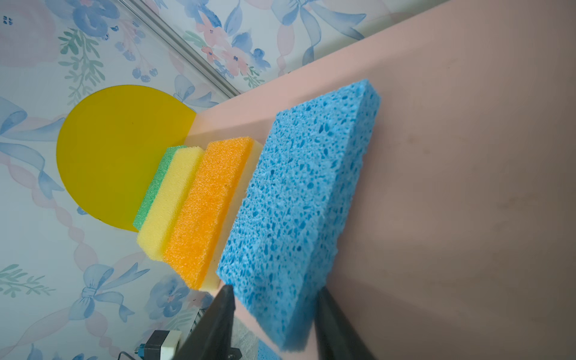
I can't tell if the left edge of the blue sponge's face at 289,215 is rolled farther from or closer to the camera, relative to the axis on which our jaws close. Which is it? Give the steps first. Normal (right, down, forward): x=-0.64, y=-0.38, z=-0.67
Line between the fingertips: x=1.00, y=0.00, z=0.08
Result: farther from the camera
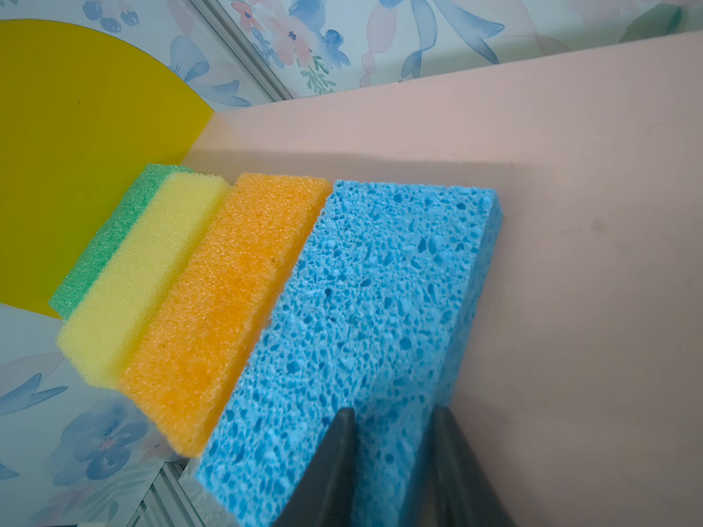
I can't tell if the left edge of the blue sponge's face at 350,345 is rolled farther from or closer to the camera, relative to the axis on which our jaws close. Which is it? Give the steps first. Normal (right, down, forward): x=-0.51, y=-0.43, z=-0.75
Line between the fingertips: x=0.99, y=0.00, z=-0.12
Result: farther from the camera
